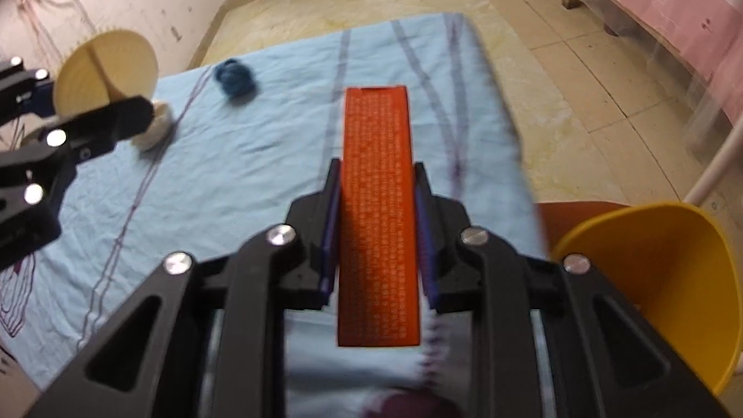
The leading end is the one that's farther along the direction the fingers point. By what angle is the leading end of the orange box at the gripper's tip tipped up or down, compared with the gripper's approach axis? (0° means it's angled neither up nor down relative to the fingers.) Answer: Up by 40°.
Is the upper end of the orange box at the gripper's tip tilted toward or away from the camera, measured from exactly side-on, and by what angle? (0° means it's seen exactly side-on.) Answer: Away from the camera by 16°.
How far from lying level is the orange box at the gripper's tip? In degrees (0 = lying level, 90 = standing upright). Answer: 13°.
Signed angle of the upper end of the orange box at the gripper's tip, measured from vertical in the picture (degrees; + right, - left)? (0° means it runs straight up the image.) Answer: -1
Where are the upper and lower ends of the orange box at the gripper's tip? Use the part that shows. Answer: (375, 86) and (380, 347)
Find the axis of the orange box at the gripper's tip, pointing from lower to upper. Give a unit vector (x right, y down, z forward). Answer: (-0.01, -0.97, 0.26)
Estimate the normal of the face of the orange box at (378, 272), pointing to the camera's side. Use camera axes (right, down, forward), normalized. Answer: (-0.02, -0.23, -0.97)
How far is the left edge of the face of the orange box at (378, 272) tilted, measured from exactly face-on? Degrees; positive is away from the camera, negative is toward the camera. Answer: 0
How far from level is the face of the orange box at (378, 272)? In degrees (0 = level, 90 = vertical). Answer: 20°.
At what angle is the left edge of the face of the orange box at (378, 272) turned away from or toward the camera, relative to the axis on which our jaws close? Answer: Away from the camera by 1°.
